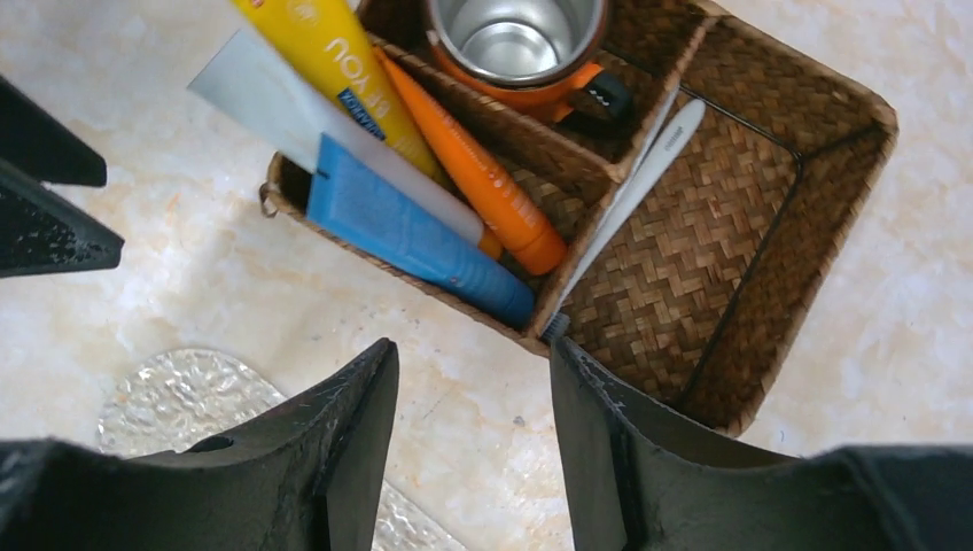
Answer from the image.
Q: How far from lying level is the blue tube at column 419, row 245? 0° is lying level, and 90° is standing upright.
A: 42°
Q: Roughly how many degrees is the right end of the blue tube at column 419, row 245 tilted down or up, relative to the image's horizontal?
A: 32° down
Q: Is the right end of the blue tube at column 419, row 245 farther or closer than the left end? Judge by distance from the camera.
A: farther
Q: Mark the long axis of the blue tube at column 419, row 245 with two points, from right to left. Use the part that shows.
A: column 531, row 315 and column 298, row 171
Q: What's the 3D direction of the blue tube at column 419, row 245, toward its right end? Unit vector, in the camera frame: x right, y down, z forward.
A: (0.63, 0.41, 0.66)
